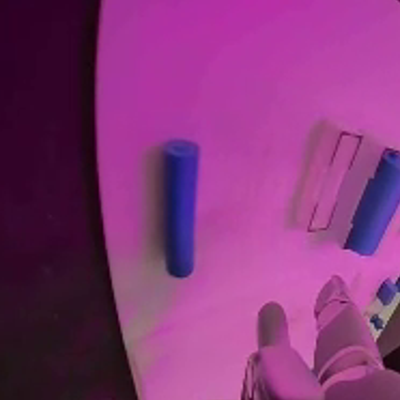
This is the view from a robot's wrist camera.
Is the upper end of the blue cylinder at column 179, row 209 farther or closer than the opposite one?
Closer.
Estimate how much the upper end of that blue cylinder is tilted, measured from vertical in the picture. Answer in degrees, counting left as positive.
-2
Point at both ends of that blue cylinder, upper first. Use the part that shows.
column 183, row 140 and column 179, row 276
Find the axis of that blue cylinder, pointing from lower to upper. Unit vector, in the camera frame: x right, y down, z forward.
(0.06, -0.87, -0.48)
